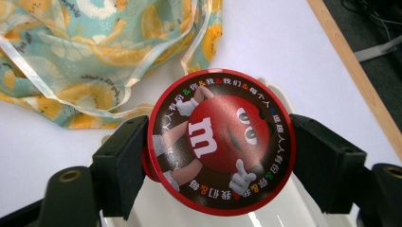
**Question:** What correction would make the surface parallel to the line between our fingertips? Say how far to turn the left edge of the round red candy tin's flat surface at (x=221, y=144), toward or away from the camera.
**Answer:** Turn it away from the camera by 3°.

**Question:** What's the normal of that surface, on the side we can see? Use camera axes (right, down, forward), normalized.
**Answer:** (0.07, -0.21, -0.98)

